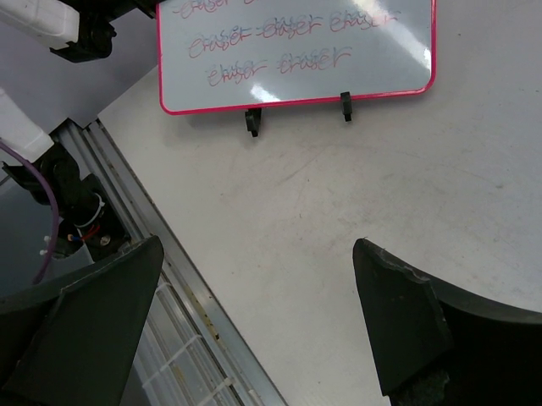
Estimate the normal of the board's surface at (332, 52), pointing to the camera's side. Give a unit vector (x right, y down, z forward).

(-0.36, 0.12, -0.93)

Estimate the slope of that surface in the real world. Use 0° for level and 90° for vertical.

35°

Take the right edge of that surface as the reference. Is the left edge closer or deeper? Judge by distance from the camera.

deeper

